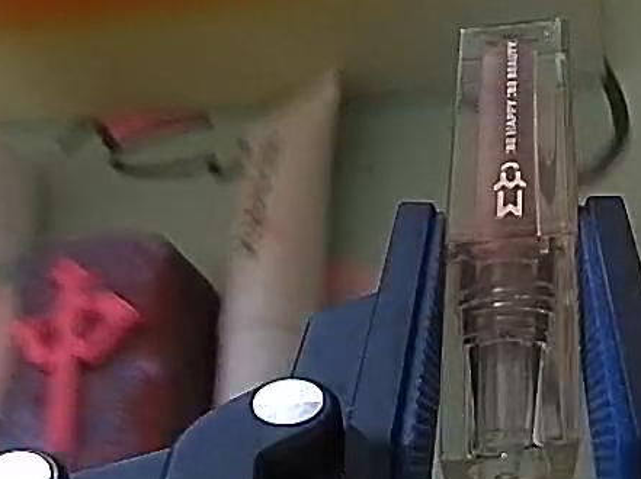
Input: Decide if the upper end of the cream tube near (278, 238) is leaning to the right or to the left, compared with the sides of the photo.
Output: to the right
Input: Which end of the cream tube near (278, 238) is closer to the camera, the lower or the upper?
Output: the lower end
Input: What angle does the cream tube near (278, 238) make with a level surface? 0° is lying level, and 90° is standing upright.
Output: 6°
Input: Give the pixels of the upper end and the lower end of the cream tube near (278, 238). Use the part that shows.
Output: (308, 66) and (252, 409)
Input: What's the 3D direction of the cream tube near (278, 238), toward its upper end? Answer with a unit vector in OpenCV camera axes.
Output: x=0.11, y=-0.79, z=0.60
